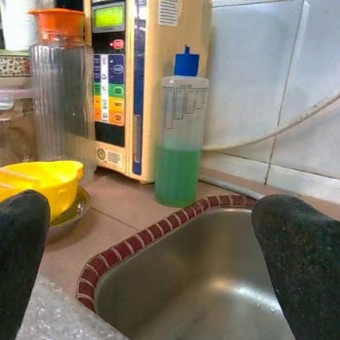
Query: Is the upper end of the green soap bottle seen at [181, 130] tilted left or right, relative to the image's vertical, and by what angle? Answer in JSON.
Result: {"direction": "right", "degrees": 6}
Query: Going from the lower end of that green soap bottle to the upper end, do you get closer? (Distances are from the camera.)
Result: Yes.
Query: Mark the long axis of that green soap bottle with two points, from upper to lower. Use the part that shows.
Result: [190, 47] and [173, 207]
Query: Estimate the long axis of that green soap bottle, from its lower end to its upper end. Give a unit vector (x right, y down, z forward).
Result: (0.09, -0.96, -0.28)
